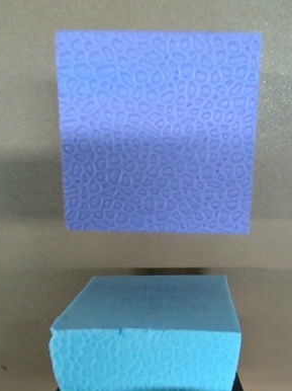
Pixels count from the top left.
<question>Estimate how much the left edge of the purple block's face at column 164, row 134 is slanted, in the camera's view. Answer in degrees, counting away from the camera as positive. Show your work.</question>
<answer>Normal (right, down, forward): [-0.09, 0.16, -0.98]
Result: 3</answer>
